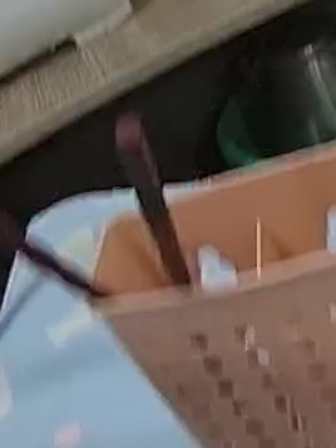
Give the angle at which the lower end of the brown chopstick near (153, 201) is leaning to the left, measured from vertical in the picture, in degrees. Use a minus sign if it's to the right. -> -19
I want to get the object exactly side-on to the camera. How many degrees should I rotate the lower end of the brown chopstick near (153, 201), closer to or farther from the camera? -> Turn it closer to the camera by 52 degrees.
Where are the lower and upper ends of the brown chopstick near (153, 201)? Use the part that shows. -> (183, 289) and (124, 113)
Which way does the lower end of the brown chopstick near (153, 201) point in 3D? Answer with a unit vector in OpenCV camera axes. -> [0.19, 0.57, 0.80]
